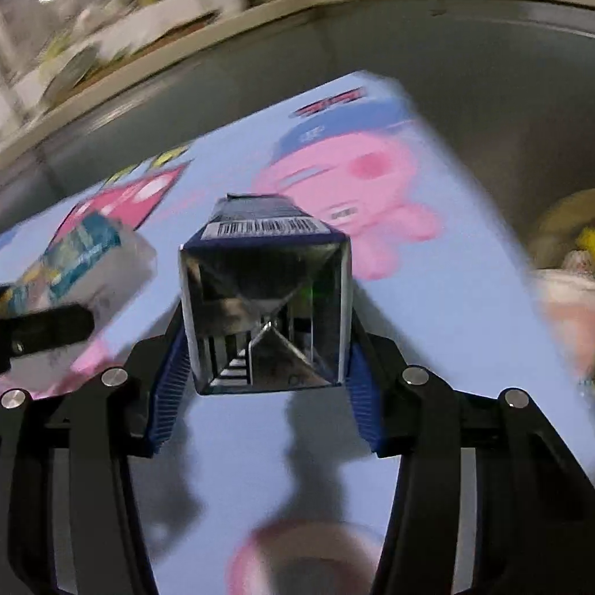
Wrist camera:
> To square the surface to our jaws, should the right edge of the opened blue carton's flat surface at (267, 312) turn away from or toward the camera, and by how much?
Turn it toward the camera by 1°.
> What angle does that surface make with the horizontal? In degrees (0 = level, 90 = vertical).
58°.
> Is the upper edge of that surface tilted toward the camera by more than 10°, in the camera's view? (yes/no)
Yes.
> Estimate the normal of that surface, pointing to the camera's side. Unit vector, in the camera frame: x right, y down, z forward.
[0.12, 0.28, -0.95]
